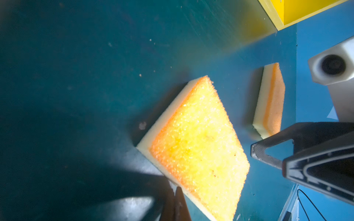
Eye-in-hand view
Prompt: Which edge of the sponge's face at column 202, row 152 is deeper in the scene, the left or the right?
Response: right

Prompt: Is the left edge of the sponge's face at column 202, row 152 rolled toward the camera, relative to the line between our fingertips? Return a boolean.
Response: true

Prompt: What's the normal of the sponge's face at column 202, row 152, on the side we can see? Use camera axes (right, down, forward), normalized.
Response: [0.57, -0.10, -0.81]

